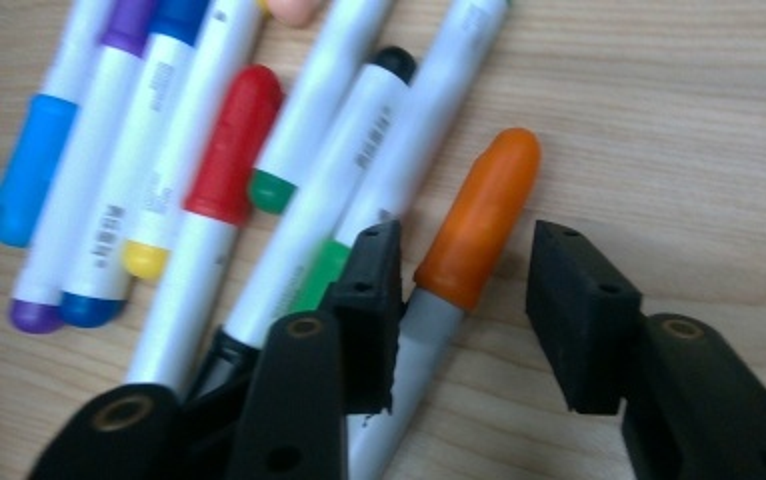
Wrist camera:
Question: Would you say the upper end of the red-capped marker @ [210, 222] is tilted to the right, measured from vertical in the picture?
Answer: Yep

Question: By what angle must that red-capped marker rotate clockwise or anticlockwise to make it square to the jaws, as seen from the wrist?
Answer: Turn it anticlockwise by 17°

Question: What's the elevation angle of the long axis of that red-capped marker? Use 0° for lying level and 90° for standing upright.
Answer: 2°

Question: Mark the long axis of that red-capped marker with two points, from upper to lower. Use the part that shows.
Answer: [263, 66] and [155, 389]

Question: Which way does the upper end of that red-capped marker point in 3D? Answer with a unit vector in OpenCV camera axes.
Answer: x=0.29, y=-0.96, z=0.06

